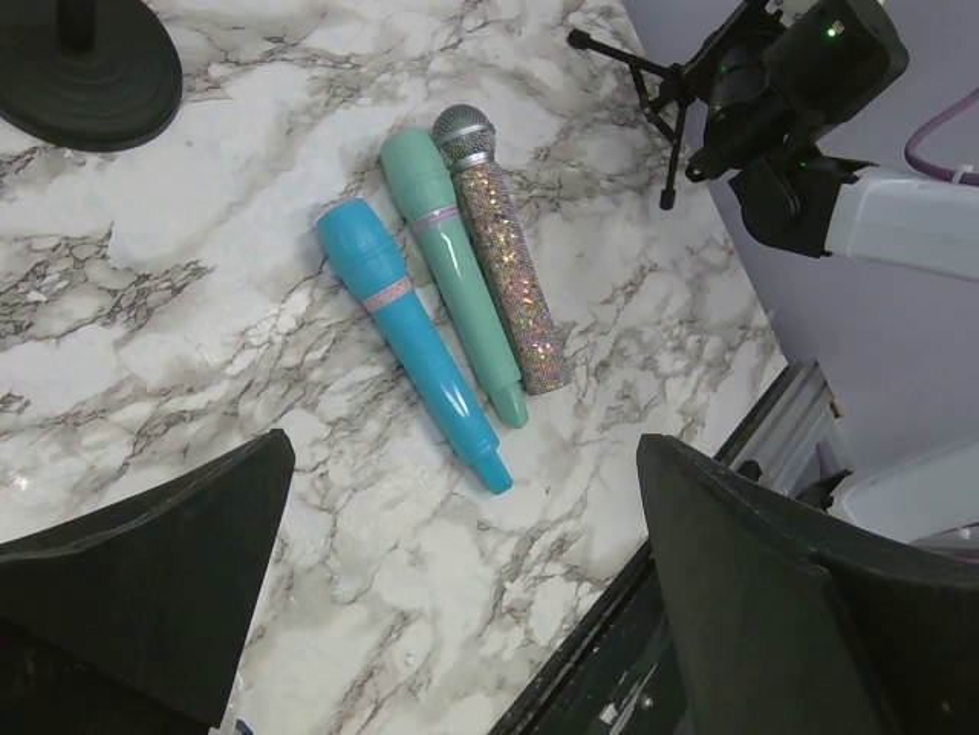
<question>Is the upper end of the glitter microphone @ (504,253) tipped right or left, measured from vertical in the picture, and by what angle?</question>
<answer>20 degrees left</answer>
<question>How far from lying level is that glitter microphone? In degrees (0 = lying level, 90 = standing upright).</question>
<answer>3 degrees</answer>
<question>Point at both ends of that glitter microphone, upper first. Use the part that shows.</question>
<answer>(451,106) and (552,389)</answer>
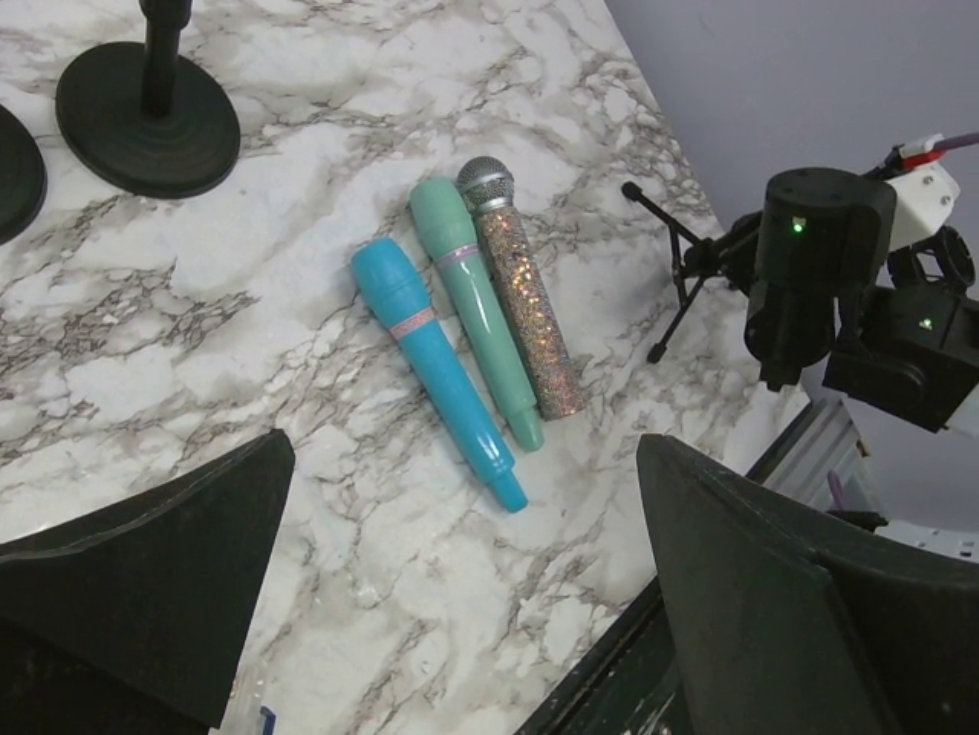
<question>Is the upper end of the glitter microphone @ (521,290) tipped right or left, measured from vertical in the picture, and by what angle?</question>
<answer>19 degrees left</answer>
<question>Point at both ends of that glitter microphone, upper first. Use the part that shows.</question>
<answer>(475,158) and (564,416)</answer>
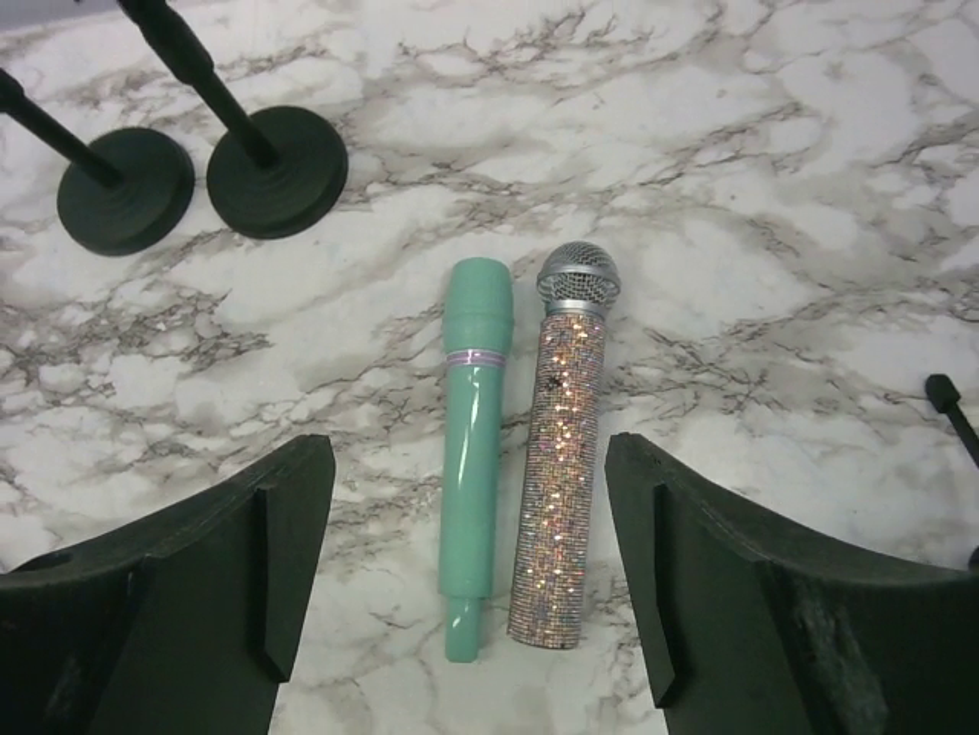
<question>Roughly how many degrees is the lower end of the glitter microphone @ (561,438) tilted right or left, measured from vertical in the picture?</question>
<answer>5 degrees left</answer>
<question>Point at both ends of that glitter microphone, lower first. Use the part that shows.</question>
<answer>(542,647) and (579,242)</answer>
